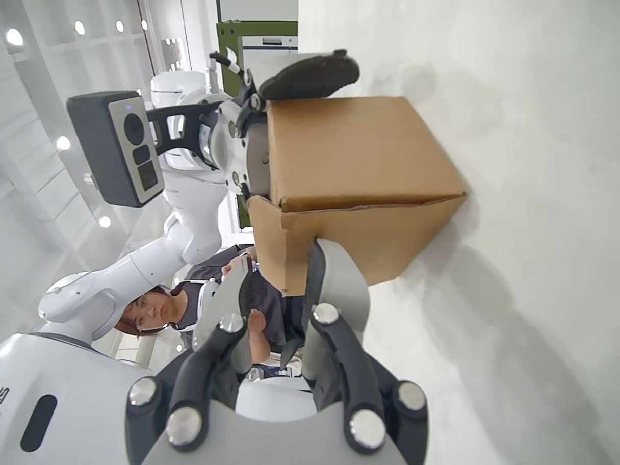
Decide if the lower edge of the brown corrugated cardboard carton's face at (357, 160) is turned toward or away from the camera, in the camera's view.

Toward.

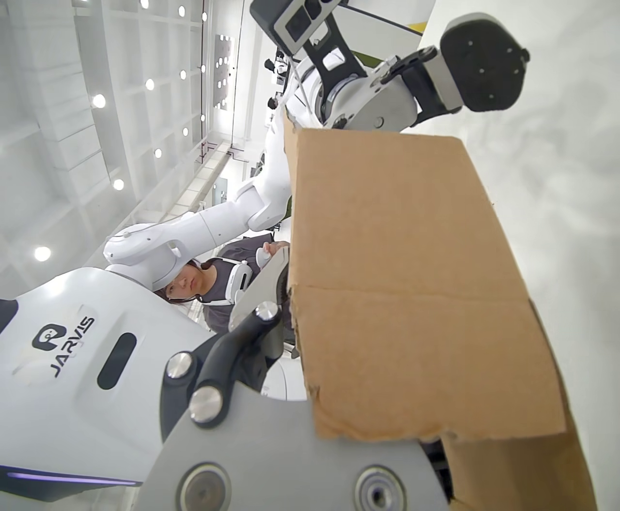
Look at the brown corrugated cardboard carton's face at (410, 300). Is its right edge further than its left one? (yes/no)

Yes.

